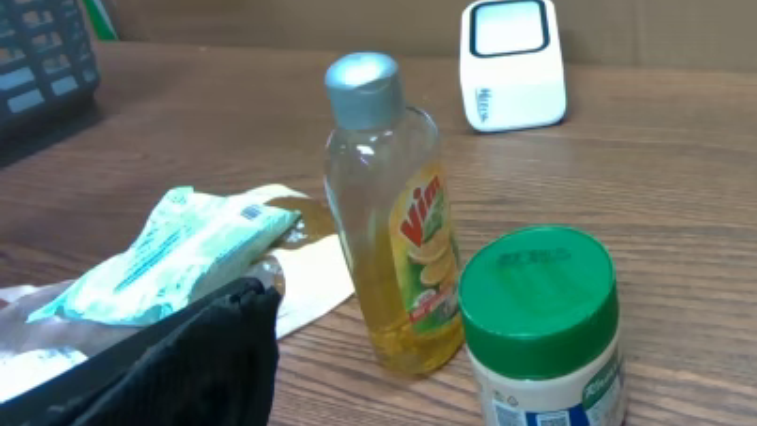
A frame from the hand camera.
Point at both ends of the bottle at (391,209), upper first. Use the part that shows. (361,53) and (423,374)
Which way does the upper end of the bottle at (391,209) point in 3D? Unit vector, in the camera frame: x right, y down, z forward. x=-0.20, y=-0.88, z=-0.42
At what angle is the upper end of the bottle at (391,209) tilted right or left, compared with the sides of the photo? 11 degrees left
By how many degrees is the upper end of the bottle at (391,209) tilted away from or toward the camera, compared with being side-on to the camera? 27 degrees toward the camera
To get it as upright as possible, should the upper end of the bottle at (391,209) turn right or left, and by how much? Turn it 4 degrees left
